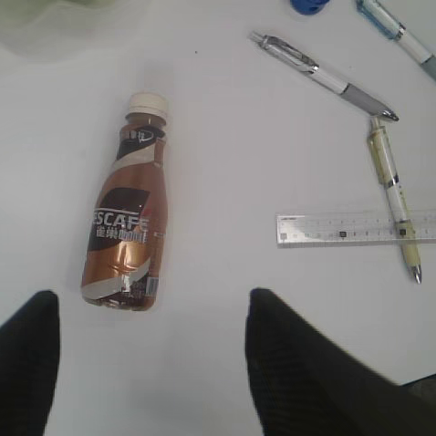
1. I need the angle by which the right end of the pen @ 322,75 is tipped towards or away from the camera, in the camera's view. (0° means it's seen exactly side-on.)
Away from the camera by 11°.
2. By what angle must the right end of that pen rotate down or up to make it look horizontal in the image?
Turn it up by 32°.
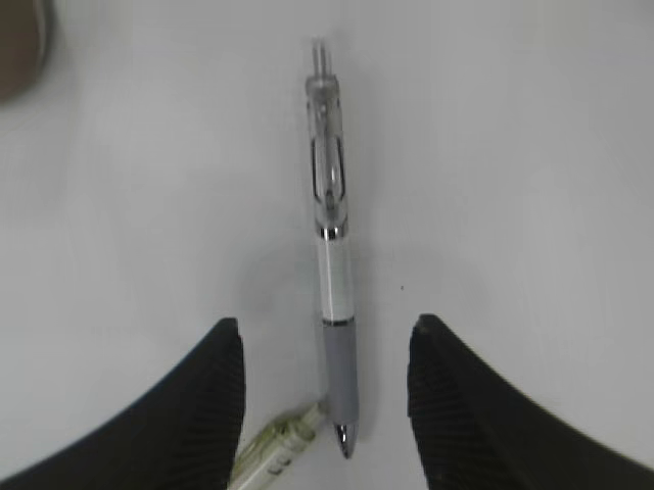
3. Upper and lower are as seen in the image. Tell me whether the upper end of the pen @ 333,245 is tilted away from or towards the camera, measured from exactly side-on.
Towards the camera.
